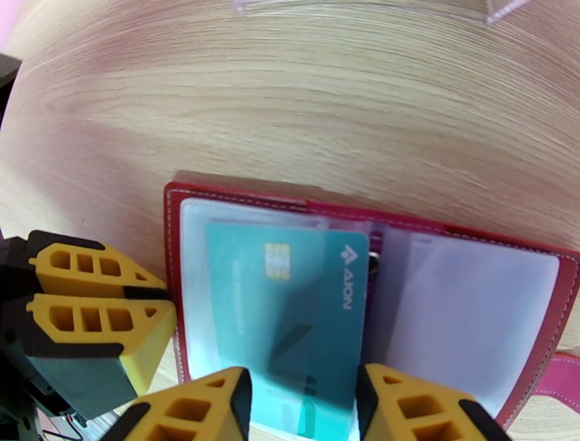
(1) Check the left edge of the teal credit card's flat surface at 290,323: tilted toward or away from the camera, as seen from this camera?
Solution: away
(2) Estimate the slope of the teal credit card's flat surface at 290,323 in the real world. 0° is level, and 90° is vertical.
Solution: 2°
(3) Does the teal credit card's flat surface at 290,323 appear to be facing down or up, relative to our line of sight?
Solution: down
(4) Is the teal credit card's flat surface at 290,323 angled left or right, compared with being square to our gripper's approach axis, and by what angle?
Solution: left by 20°
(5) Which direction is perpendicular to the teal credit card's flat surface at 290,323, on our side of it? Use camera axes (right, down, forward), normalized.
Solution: x=-0.36, y=0.13, z=-0.92
